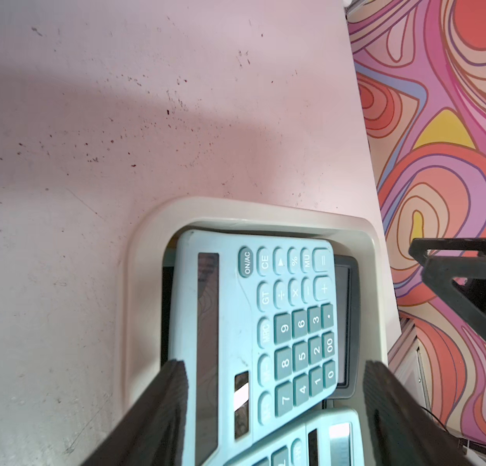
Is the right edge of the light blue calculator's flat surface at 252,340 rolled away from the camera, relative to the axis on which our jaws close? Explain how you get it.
Normal (right, down, forward): [0.57, -0.07, -0.82]
Line between the fingertips: [0.98, 0.00, -0.18]
Result: Yes
